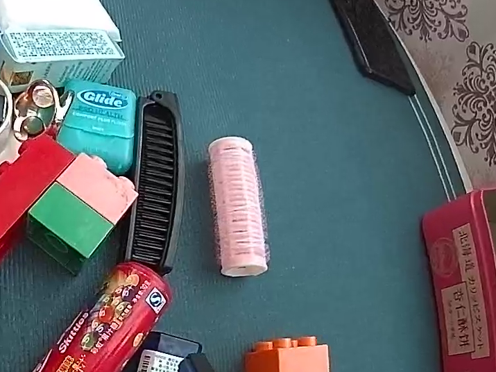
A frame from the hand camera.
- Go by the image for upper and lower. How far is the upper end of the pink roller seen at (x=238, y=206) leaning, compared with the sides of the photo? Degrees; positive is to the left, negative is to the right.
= 6
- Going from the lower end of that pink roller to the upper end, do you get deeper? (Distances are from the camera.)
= yes
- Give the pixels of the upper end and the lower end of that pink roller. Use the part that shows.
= (x=229, y=136) and (x=244, y=276)
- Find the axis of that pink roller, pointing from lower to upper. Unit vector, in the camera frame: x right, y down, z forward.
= x=-0.11, y=-0.90, z=0.42
